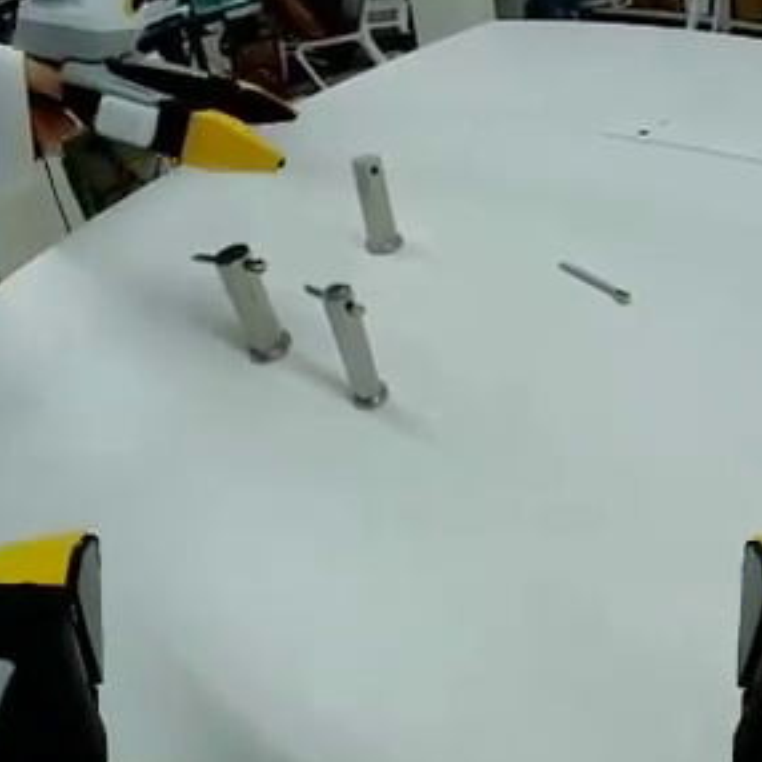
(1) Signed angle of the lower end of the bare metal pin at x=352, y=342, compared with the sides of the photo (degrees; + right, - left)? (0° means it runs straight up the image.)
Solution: 17
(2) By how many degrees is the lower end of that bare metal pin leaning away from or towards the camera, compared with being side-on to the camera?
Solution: 38° away from the camera.
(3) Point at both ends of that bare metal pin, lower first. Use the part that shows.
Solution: x=372, y=406 and x=332, y=278
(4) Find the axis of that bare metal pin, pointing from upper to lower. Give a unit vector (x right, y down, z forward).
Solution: x=0.21, y=0.71, z=0.67
